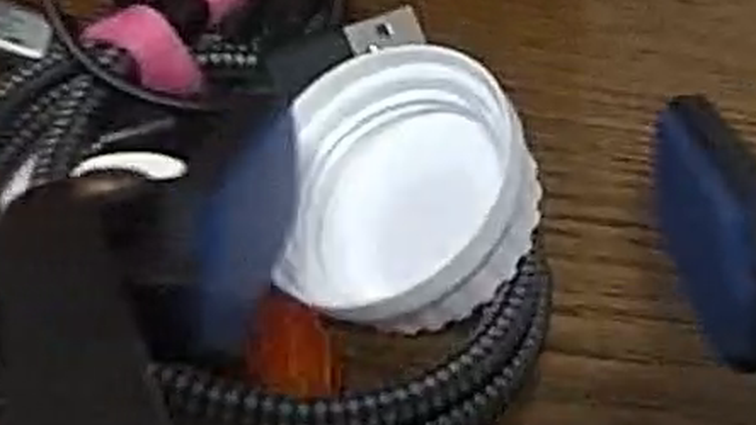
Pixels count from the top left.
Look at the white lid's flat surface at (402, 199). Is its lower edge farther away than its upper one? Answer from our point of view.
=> no
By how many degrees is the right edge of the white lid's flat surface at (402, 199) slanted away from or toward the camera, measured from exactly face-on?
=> 30 deg toward
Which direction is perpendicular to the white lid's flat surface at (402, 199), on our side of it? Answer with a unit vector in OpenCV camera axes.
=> (-0.47, -0.43, -0.77)
